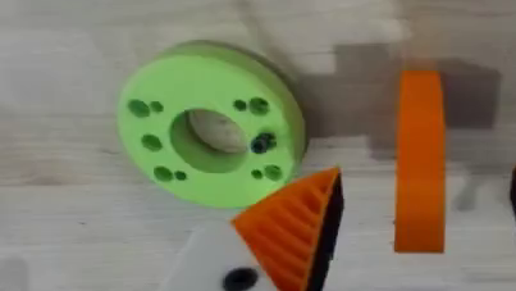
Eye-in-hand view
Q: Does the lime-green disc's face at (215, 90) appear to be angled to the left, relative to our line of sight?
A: yes
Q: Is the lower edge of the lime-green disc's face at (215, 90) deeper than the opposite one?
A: yes
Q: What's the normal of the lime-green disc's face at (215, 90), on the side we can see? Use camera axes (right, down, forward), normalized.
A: [-0.27, 0.51, -0.82]
